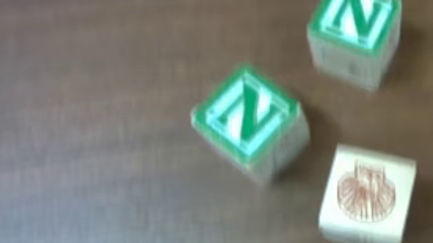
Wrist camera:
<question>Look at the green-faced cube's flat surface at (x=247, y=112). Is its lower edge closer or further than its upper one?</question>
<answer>closer</answer>
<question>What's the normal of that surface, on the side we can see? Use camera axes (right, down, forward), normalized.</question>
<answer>[-0.27, -0.31, -0.91]</answer>
